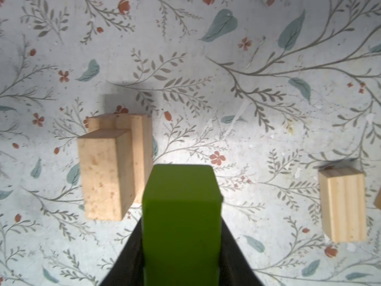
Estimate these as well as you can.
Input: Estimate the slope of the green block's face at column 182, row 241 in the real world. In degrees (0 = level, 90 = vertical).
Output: 6°.
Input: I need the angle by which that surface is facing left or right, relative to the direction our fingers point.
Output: 2° left.
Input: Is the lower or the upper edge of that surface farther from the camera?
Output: Lower.
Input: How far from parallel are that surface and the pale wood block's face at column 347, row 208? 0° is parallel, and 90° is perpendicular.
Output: 6°.
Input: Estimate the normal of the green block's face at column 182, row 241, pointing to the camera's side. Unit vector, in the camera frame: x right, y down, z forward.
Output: [0.03, 0.31, -0.95]
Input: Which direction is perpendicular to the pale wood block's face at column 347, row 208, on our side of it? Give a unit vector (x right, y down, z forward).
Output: [-0.06, 0.27, -0.96]
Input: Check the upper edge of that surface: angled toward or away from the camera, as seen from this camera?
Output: Toward.
